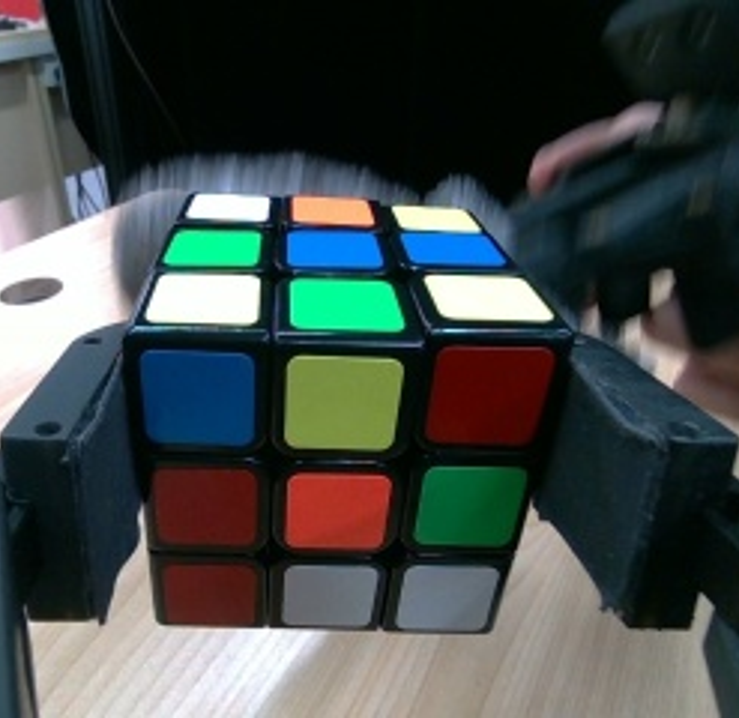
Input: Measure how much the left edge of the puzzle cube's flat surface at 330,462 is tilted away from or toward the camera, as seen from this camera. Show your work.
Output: Normal (right, down, forward): [0.12, 0.41, -0.90]
Result: toward the camera by 4°
